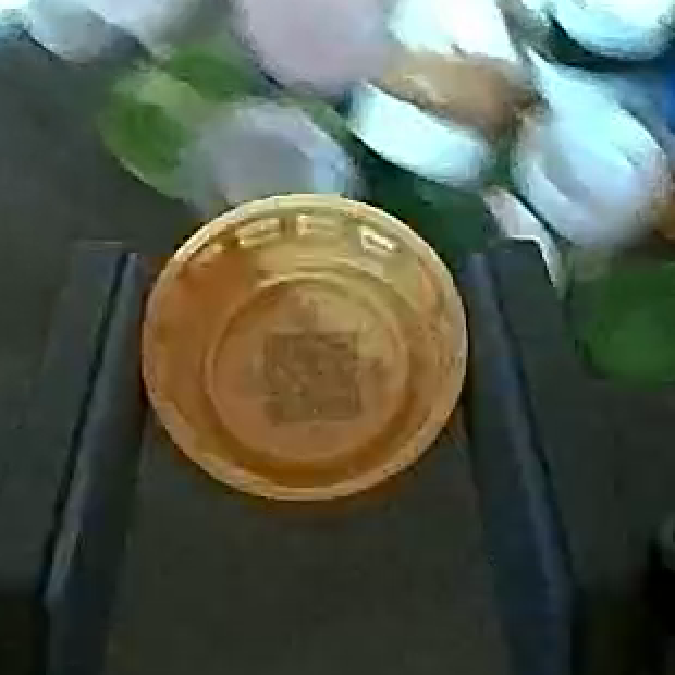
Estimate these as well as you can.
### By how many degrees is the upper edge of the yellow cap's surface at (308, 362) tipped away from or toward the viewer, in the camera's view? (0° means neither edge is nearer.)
Away from the viewer by 6°

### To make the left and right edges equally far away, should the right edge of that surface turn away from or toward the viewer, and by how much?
Turn it away from the viewer by 4°

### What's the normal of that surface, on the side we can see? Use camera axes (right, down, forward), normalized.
x=-0.05, y=-0.12, z=-0.99

